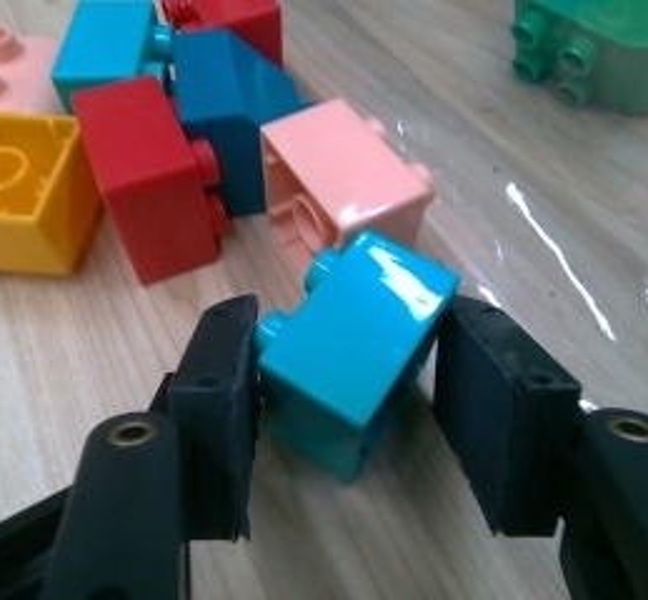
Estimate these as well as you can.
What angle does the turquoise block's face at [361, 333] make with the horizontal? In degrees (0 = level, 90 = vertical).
2°
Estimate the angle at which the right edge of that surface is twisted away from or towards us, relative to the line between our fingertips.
1° towards
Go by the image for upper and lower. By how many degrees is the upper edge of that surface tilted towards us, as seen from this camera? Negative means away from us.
-27
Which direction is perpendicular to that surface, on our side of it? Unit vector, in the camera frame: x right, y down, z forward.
[0.03, -0.50, -0.87]
